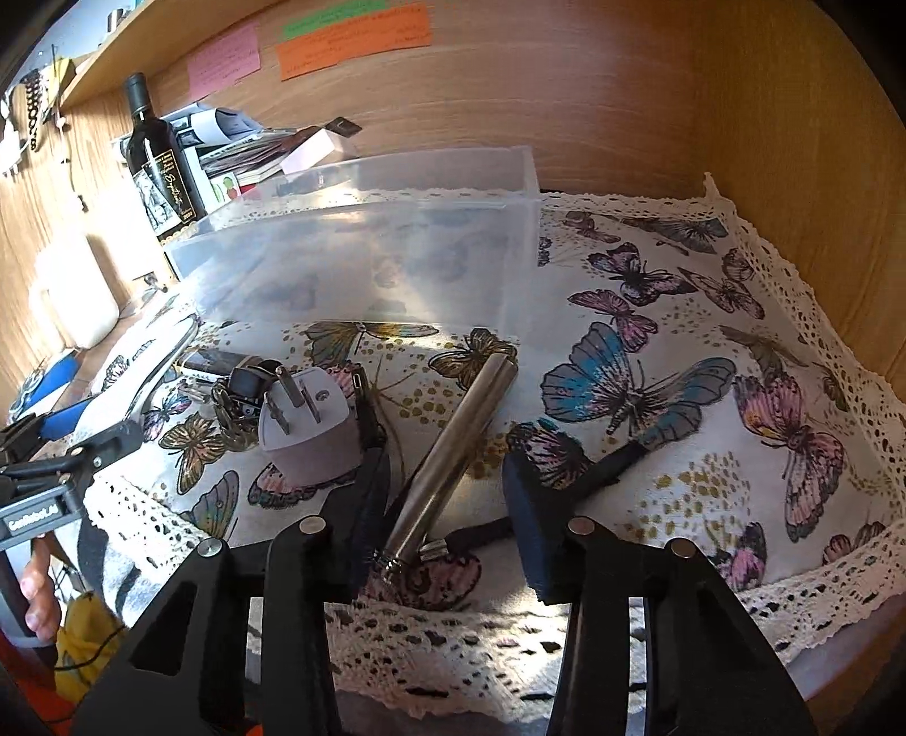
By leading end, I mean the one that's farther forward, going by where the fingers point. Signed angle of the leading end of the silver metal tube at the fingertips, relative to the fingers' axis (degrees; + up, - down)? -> 35
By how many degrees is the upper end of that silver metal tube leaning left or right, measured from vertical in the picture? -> right by 28°
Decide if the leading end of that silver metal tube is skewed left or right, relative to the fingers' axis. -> right
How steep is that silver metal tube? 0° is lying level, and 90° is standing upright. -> 1°
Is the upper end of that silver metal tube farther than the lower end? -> yes
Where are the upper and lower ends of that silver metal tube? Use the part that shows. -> <504, 355> and <384, 578>
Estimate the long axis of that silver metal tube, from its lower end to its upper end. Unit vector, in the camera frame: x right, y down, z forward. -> (0.42, -0.68, 0.61)
